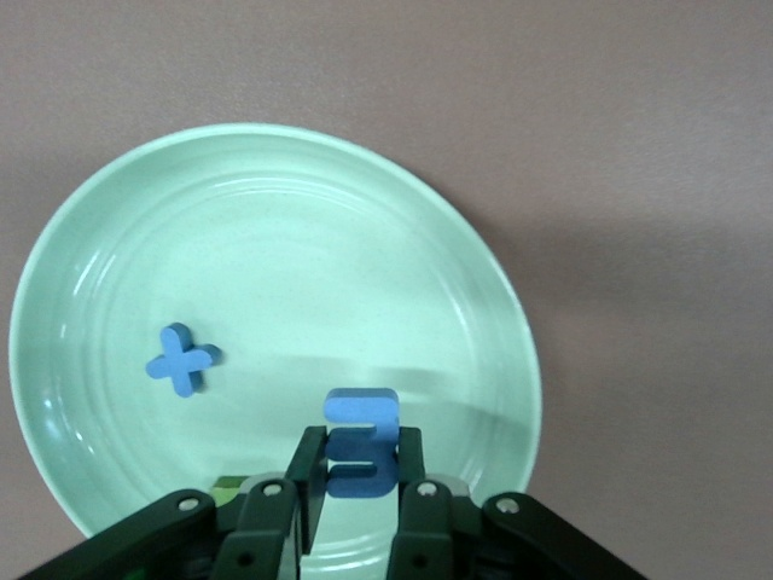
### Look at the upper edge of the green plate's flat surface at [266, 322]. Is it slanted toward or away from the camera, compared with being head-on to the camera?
Toward the camera

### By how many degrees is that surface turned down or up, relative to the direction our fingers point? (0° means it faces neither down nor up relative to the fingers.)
Down by 8°

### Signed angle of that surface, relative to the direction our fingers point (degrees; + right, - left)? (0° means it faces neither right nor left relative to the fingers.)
-5

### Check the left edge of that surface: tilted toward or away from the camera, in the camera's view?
Away from the camera

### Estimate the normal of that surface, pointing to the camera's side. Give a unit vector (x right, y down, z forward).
(-0.09, 0.22, -0.97)

